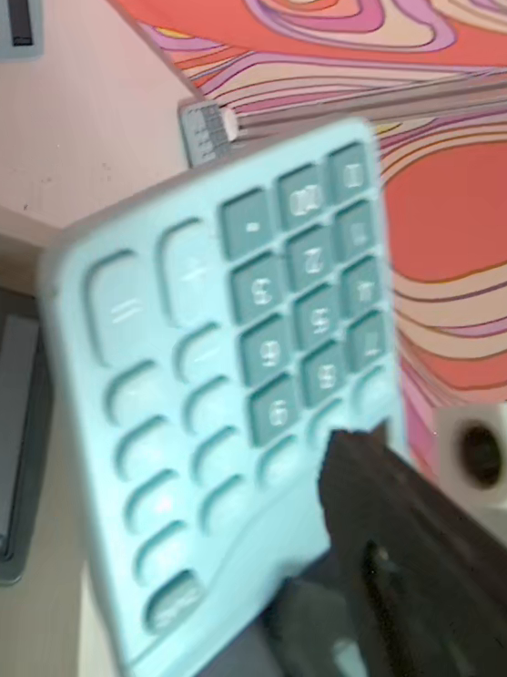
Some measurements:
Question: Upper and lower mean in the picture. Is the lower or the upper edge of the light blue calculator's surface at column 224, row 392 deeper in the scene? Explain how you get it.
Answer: Normal (right, down, forward): x=0.73, y=0.27, z=-0.63
Result: Lower

